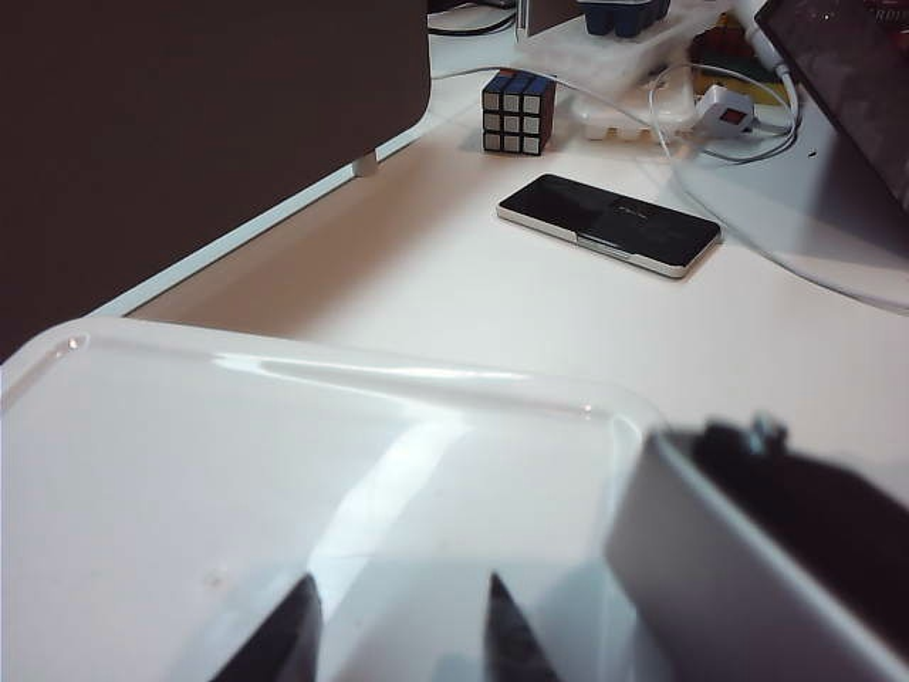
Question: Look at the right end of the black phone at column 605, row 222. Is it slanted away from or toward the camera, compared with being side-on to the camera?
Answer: toward

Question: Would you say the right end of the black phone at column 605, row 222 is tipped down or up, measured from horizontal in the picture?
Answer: down

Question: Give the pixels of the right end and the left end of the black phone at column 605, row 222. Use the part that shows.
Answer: column 713, row 256 and column 502, row 189

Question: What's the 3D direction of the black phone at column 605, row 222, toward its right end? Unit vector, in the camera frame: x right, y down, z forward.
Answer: x=0.80, y=0.37, z=-0.47

